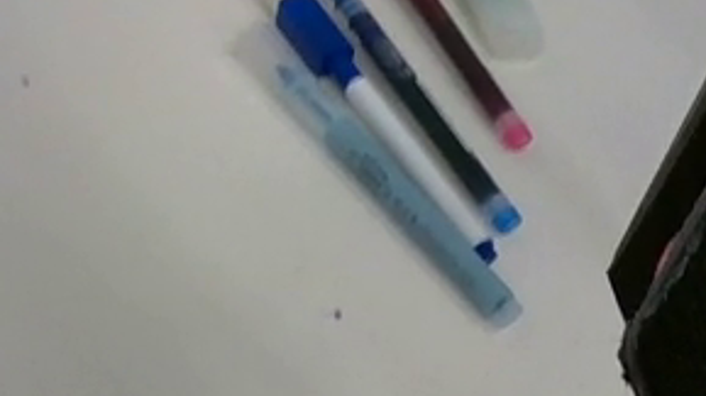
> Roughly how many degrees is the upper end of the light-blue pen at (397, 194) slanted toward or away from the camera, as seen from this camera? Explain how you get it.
Ends: upper (259, 45); lower (515, 320)
Axis, lower to upper (right, down, forward): [-0.62, -0.66, 0.43]
Result: 25° away
